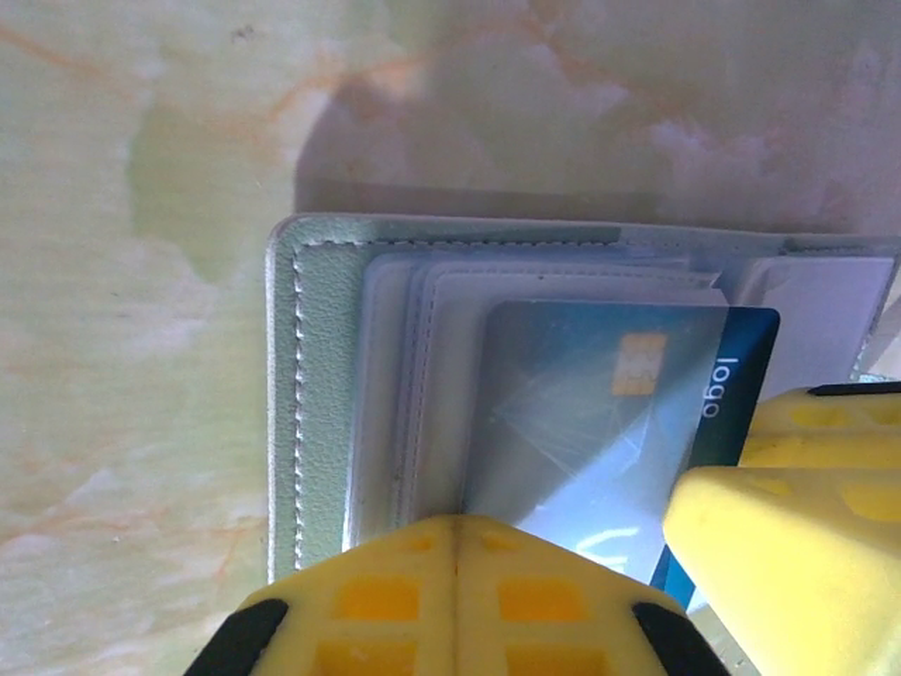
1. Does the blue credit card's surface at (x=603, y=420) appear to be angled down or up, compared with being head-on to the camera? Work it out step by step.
Normal (right, down, forward): [0.28, 0.35, -0.89]
Result: down
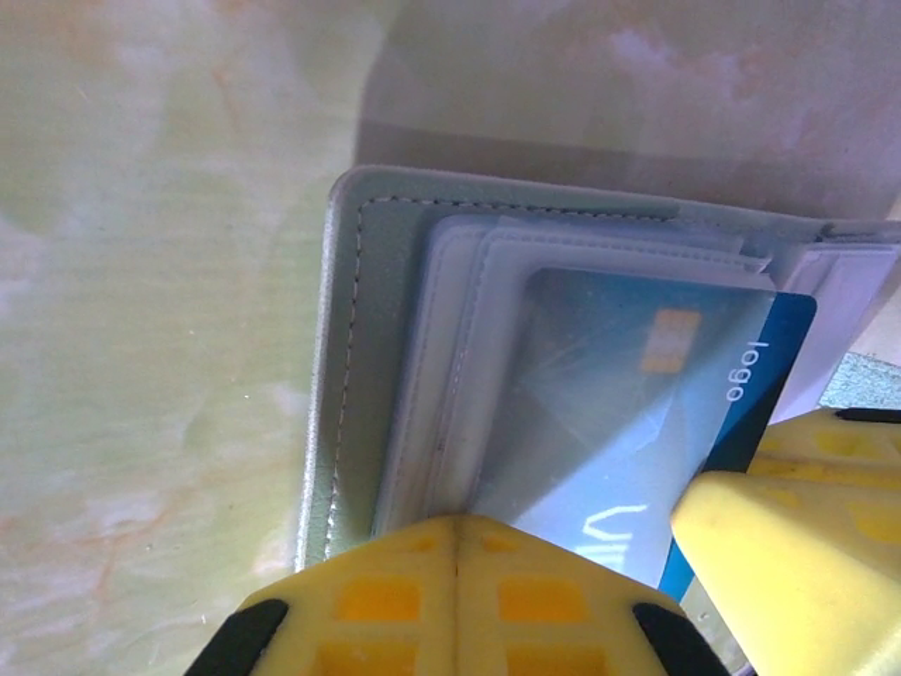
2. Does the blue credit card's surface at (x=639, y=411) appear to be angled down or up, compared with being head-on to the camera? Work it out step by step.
Normal (right, down, forward): [0.18, 0.43, -0.89]
Result: down
